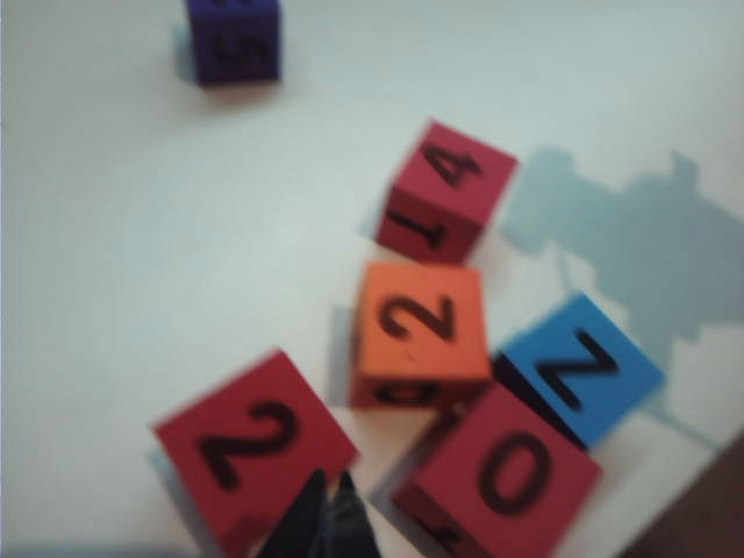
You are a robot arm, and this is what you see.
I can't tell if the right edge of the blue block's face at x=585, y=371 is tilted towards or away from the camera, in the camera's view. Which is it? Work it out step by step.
Normal (right, down, forward): [0.13, -0.49, -0.86]
Result: Away
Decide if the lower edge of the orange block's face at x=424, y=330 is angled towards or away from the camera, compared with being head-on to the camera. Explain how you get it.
Normal (right, down, forward): [0.13, -0.49, -0.86]
Result: Towards
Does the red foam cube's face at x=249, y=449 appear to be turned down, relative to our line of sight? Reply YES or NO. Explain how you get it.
Normal (right, down, forward): [0.16, -0.49, -0.86]
Result: NO
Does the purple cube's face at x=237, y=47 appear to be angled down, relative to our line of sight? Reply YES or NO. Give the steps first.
Normal (right, down, forward): [0.28, 0.86, -0.43]
Result: YES
